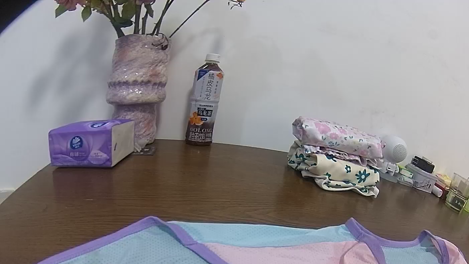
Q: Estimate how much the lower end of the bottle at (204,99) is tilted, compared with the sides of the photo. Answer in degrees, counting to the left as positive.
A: 9
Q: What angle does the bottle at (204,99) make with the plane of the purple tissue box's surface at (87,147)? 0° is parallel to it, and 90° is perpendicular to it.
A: 0 degrees
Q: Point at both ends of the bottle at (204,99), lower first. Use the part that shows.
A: (197,145) and (213,53)
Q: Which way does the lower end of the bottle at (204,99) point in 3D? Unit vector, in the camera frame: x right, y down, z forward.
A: [-0.15, 0.98, 0.14]
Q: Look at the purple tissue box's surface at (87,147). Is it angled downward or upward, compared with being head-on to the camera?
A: downward
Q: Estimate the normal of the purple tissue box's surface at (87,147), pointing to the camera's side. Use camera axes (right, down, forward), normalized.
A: [0.01, 0.15, -0.99]
